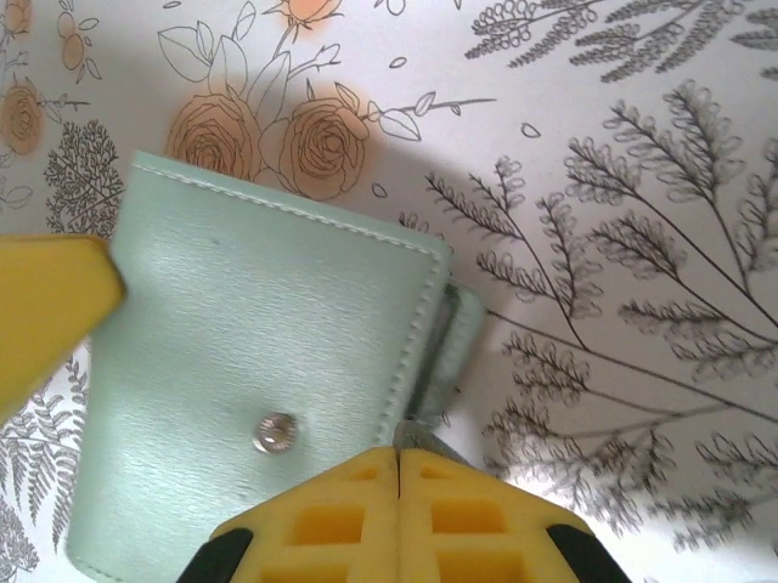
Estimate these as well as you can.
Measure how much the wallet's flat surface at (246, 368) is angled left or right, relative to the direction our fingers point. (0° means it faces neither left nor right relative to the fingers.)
Left by 8 degrees
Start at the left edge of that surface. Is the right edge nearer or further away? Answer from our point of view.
Nearer
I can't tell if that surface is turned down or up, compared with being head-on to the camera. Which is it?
Down
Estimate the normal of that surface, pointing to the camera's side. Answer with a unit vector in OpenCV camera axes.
(-0.13, 0.13, -0.98)
